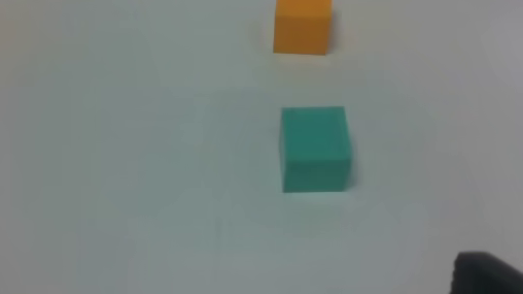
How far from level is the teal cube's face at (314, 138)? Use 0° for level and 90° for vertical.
3°

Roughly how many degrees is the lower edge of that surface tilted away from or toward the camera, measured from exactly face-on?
36° toward the camera

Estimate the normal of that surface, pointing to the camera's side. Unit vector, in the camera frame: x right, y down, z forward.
x=0.03, y=-0.57, z=-0.82

